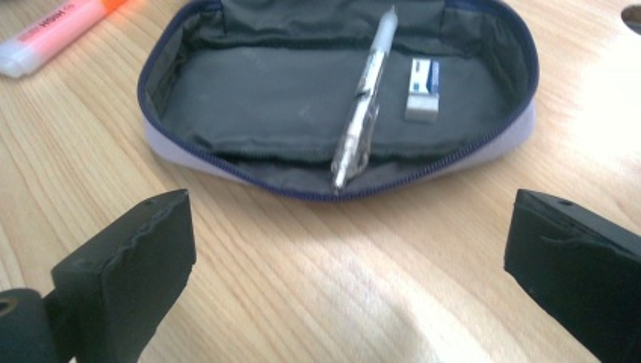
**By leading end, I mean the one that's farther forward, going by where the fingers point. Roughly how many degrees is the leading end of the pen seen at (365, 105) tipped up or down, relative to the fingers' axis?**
45° up

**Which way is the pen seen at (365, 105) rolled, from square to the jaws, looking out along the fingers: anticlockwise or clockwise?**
clockwise

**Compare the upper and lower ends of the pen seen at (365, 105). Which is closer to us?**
lower

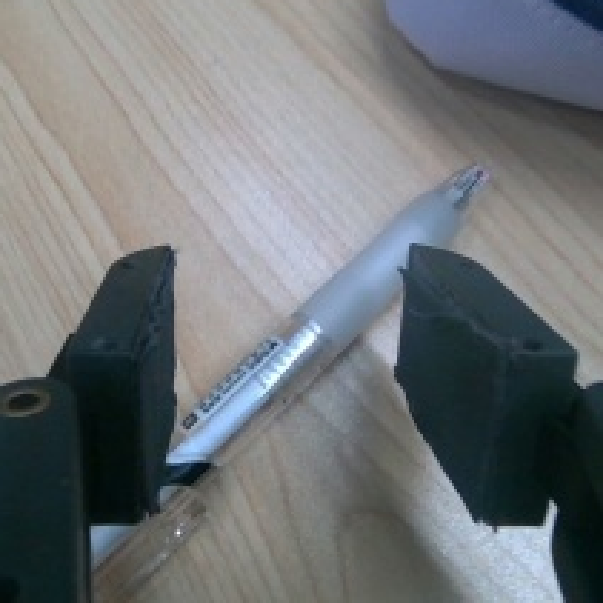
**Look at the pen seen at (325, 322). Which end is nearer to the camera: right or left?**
left

